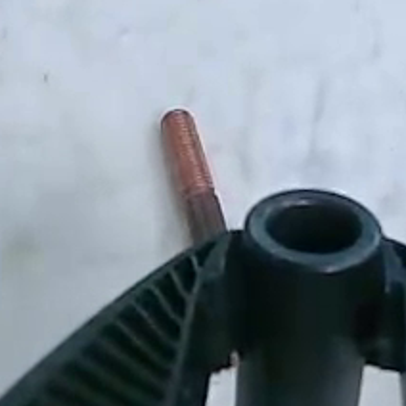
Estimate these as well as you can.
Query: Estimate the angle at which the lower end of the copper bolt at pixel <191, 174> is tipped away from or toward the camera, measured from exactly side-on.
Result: toward by 30°
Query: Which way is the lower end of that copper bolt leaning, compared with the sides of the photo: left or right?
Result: right
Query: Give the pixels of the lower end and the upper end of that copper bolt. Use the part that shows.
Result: <212, 239> and <171, 110>
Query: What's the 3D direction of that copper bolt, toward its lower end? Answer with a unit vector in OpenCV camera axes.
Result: x=0.27, y=0.84, z=-0.47
